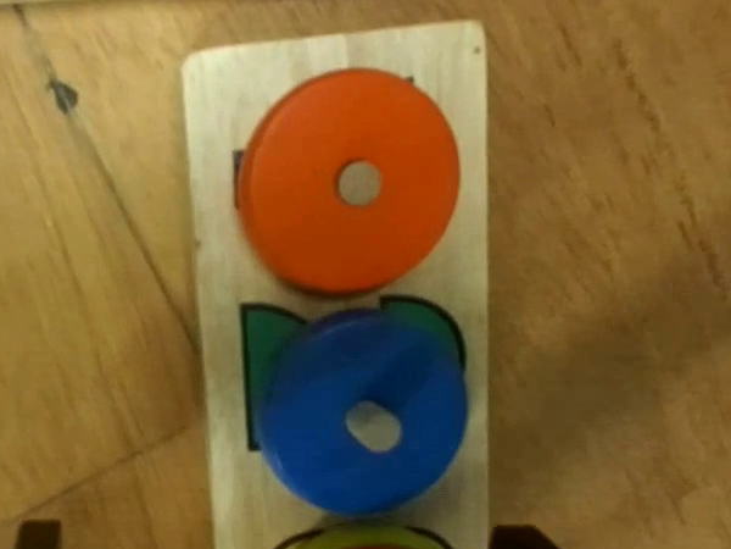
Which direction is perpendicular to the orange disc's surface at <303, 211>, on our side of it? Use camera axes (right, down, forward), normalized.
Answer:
[0.24, 0.08, -0.97]
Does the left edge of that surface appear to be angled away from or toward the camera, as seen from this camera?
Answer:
Toward.
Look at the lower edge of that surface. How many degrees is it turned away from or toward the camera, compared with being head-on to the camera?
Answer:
Away by 1 deg.
